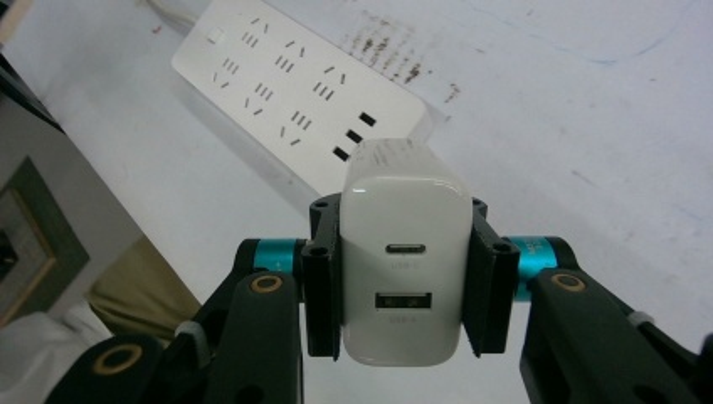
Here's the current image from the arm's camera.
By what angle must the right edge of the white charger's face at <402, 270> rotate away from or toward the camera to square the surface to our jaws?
turn it away from the camera by 1 degree
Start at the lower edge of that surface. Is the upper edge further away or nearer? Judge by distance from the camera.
nearer
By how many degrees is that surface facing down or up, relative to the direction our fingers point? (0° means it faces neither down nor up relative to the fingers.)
up by 1 degree
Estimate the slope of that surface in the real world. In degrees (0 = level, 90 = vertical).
33 degrees
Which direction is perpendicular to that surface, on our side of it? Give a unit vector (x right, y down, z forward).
[-0.02, 0.29, -0.96]
